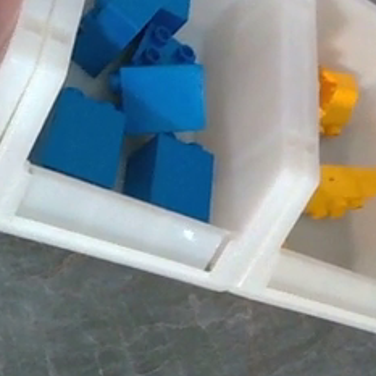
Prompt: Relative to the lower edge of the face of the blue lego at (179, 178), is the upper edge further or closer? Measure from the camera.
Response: further

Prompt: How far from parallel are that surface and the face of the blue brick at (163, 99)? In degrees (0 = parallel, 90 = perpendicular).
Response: 38 degrees

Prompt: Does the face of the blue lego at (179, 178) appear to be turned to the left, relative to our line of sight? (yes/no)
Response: no

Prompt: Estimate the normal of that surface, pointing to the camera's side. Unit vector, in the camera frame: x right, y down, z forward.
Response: (0.53, -0.35, -0.78)

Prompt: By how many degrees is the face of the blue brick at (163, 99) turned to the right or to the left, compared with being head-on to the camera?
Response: to the right by 8 degrees

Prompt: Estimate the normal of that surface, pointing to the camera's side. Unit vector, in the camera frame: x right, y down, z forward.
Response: (0.17, 0.17, -0.97)

